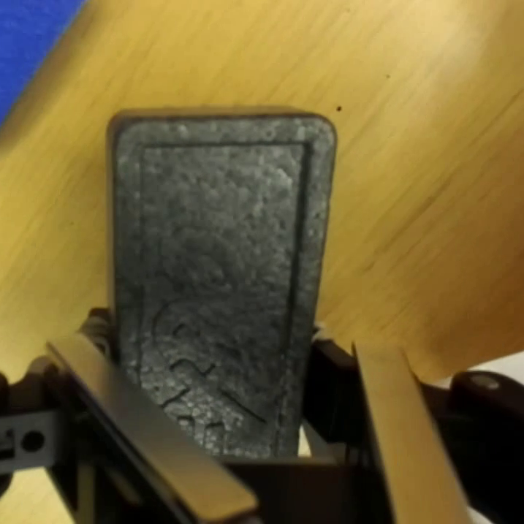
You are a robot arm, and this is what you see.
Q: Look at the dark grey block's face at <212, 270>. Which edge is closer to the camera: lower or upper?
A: The upper edge.
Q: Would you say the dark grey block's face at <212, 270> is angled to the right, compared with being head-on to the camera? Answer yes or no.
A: Yes.
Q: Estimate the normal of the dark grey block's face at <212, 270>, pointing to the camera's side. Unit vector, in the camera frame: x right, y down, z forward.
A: [0.25, 0.31, -0.92]
